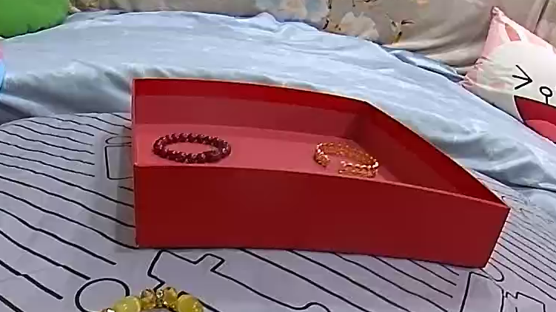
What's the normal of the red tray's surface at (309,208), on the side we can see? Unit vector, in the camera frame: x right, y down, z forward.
[0.26, 0.40, -0.88]
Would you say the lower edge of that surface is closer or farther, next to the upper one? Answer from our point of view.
farther
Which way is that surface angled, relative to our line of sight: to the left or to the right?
to the right
